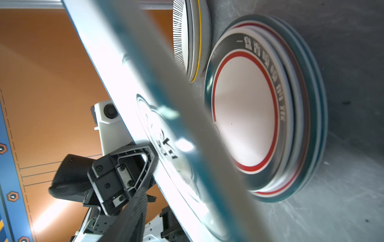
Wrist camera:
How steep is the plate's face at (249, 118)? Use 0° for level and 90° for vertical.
2°
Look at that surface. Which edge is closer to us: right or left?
right
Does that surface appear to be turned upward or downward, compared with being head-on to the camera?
down
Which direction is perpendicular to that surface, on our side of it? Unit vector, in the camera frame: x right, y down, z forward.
(-0.97, 0.10, -0.20)
